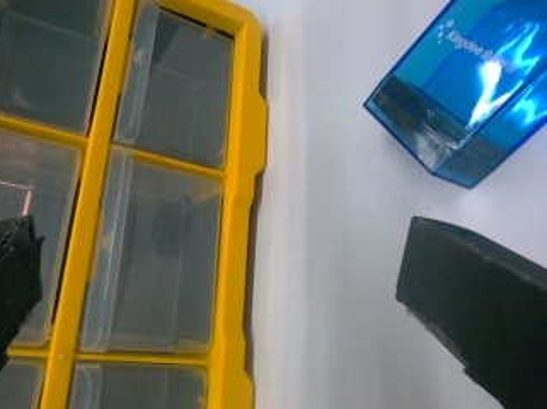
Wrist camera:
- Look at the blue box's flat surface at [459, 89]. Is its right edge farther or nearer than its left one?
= Nearer
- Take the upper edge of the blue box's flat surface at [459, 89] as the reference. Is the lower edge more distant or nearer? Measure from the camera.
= Nearer
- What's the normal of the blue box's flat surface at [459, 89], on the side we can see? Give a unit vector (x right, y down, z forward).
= x=-0.77, y=-0.24, z=-0.60
